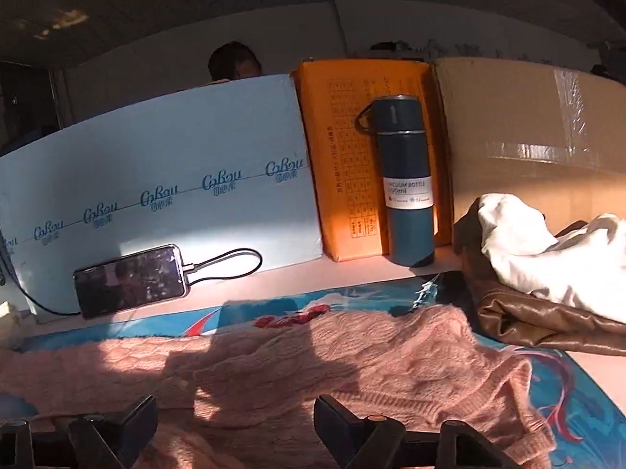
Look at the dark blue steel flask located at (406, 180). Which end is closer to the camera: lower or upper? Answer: Upper
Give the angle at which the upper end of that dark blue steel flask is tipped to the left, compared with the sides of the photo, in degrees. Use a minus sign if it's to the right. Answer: 8
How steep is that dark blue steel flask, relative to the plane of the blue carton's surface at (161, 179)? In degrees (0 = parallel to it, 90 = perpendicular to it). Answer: 1 deg
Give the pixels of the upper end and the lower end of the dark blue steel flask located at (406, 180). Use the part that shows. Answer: (391, 95) and (414, 266)
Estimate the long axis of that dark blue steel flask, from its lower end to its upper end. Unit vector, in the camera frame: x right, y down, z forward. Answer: x=-0.16, y=-0.95, z=-0.26
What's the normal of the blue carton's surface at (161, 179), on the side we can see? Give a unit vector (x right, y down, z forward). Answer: x=0.28, y=0.20, z=-0.94
